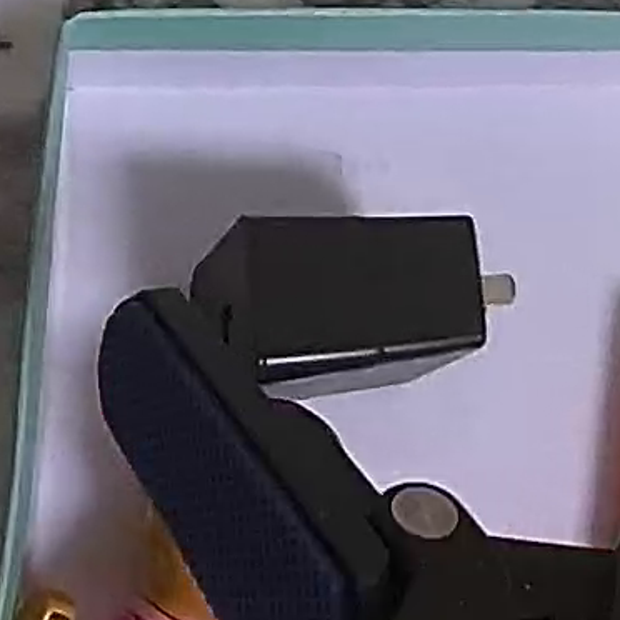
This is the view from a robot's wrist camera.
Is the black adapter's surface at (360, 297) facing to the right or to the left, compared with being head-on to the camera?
To the right
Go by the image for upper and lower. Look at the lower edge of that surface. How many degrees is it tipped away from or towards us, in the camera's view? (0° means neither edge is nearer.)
Towards us by 16 degrees
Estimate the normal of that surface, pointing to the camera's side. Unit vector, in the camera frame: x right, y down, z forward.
[0.39, -0.24, -0.89]
